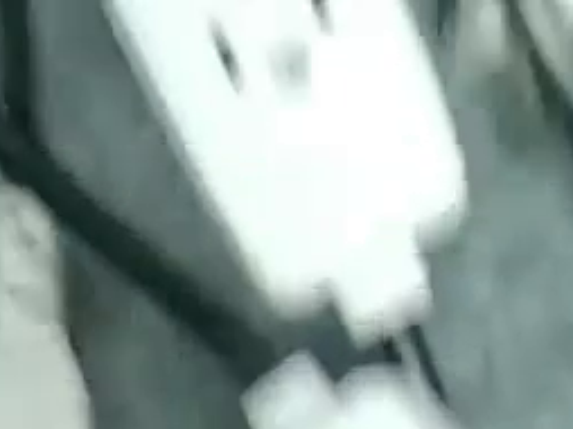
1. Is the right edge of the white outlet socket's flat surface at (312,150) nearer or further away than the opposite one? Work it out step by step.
Normal (right, down, forward): x=0.12, y=-0.03, z=-0.99
Result: further away
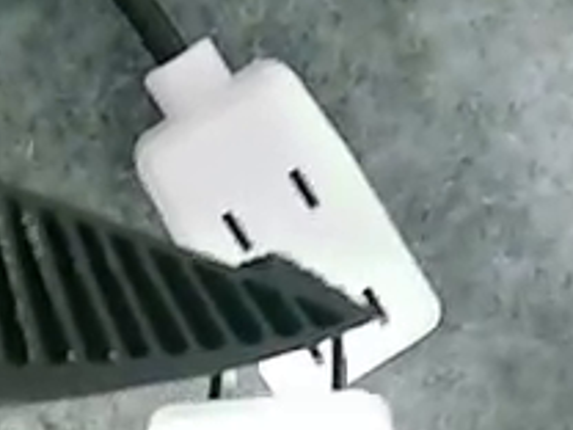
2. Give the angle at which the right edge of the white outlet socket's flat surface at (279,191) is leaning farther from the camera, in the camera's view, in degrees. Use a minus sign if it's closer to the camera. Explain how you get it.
Normal (right, down, forward): x=0.10, y=0.12, z=-0.99
Result: 5
